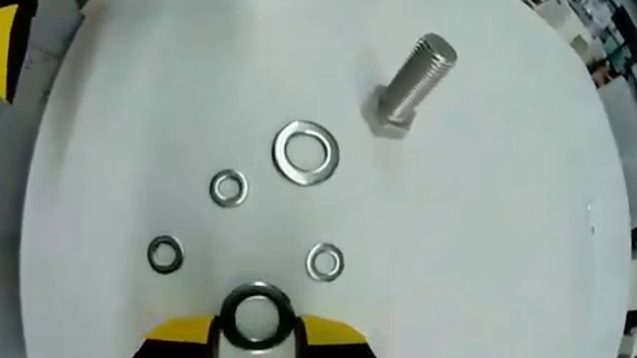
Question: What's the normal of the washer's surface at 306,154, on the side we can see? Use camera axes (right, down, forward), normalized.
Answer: (0.23, -0.30, -0.93)

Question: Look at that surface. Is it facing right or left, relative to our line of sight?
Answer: Right.

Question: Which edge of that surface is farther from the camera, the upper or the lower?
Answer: Upper.

